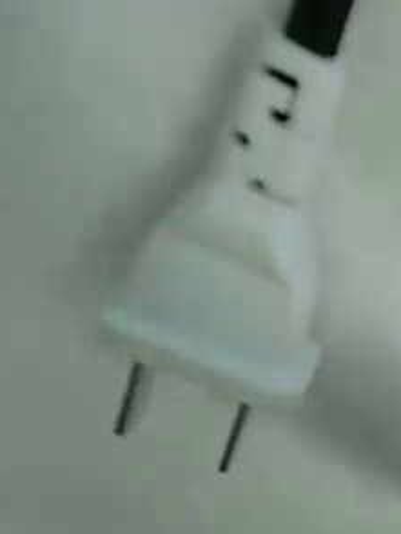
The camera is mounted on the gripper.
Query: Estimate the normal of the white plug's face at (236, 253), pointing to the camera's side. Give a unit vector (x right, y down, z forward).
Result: [-0.34, 0.41, -0.84]
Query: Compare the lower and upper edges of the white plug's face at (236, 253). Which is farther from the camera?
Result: The lower edge
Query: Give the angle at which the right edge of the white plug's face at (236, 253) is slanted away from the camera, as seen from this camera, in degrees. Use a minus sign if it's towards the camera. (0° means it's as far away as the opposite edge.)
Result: -20
